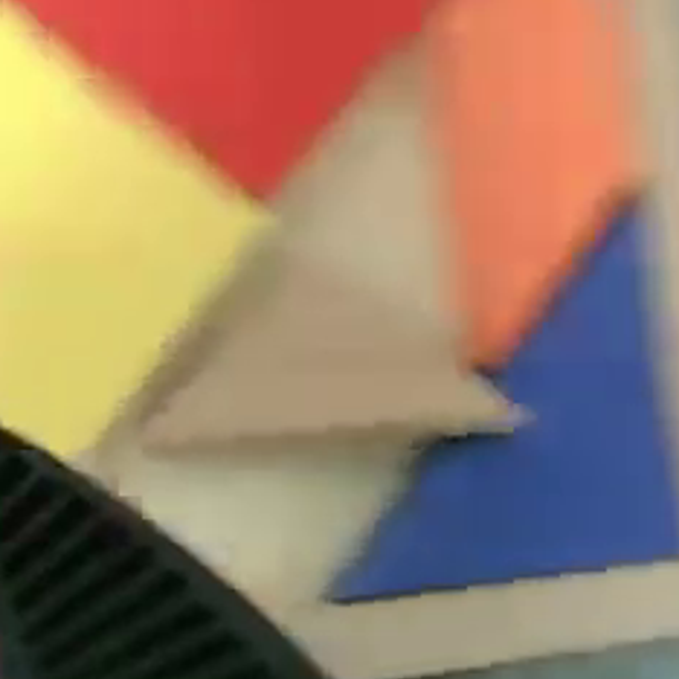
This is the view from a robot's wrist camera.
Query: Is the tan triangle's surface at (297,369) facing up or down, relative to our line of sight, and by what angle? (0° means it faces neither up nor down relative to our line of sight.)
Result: Up by 1°
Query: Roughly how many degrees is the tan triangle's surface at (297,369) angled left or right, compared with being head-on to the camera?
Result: Right by 13°
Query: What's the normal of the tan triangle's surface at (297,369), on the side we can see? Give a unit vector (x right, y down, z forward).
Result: (0.25, -0.04, -0.97)
